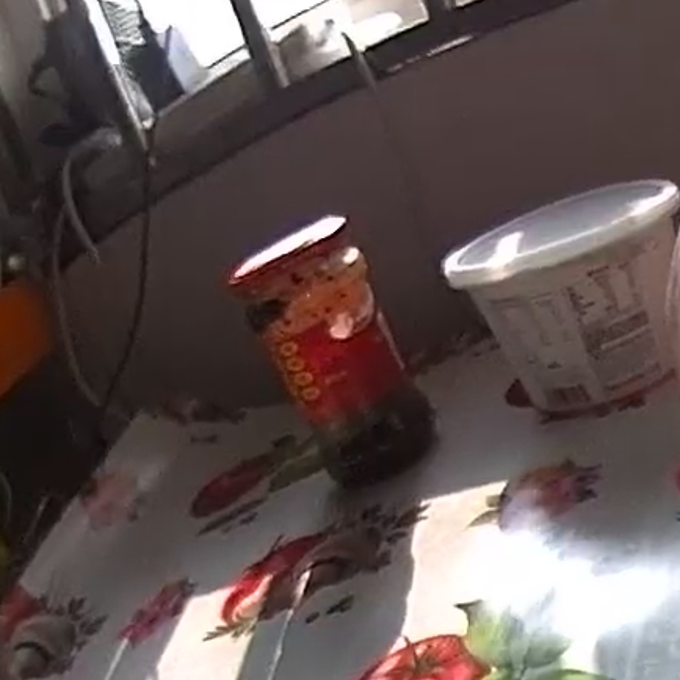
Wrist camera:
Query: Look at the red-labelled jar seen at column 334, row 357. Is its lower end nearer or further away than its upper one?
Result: Further away.
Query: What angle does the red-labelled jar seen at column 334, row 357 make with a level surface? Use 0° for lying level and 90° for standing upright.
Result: 88°.
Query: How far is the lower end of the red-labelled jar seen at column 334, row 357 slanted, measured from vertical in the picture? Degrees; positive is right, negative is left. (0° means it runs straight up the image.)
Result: 25
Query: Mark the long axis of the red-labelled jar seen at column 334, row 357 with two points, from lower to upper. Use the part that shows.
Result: column 391, row 475 and column 280, row 238
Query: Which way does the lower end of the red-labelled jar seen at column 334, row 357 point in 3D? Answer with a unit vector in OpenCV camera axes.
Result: (0.44, 0.87, 0.21)
